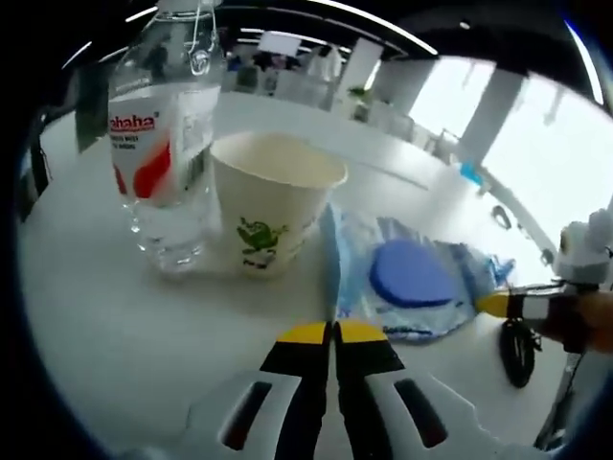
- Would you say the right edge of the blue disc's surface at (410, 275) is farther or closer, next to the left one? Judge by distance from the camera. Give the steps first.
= Normal (right, down, forward): x=0.28, y=-0.67, z=-0.69
Result: Farther
